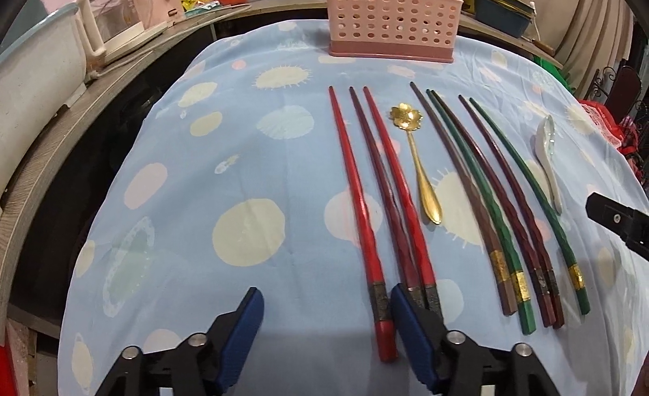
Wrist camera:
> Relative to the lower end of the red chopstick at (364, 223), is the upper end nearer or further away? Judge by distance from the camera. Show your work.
Ends: upper (330, 86); lower (389, 361)
Axis, lower to upper (right, down, forward): (-0.10, -0.79, 0.60)
Result: further away
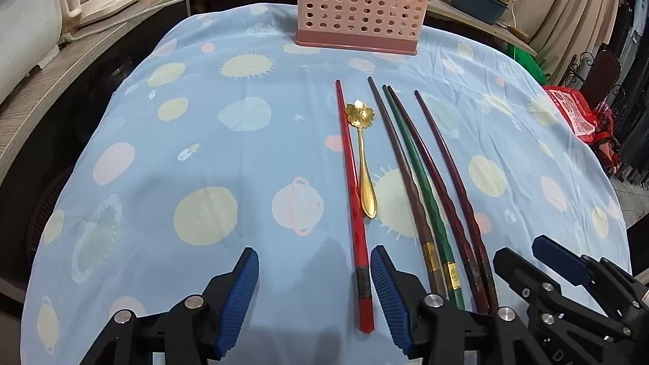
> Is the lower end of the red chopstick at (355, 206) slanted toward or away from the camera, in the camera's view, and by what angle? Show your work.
Ends: lower (366, 333); upper (337, 79)
Axis, upper to lower (right, down, forward): (0.04, 0.81, -0.59)
Result: toward the camera by 40 degrees
